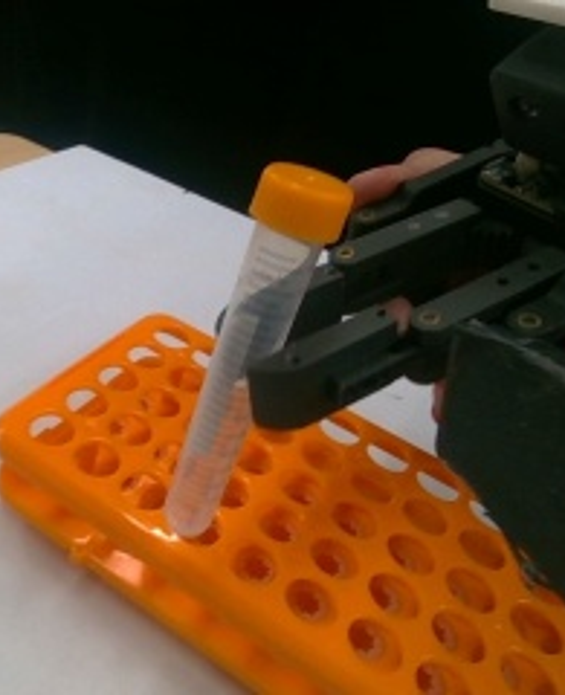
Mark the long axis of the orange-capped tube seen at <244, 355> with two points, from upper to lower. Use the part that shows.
<316, 170> and <174, 535>
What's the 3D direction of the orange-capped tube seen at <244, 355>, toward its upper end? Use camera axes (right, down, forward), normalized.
x=0.33, y=-0.77, z=-0.55
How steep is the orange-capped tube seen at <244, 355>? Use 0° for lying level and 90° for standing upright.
88°
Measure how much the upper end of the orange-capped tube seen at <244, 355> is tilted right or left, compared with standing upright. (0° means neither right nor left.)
1° right
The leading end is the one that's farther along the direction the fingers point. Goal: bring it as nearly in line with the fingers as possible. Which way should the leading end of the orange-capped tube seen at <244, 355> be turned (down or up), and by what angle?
turn it 71° up
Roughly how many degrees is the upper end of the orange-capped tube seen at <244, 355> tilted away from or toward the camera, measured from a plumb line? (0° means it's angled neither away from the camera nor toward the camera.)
0°
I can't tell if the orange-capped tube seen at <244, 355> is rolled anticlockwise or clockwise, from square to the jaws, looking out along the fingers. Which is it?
clockwise
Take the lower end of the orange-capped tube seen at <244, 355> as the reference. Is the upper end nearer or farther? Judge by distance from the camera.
nearer
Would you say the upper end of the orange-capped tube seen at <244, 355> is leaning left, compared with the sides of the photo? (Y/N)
N
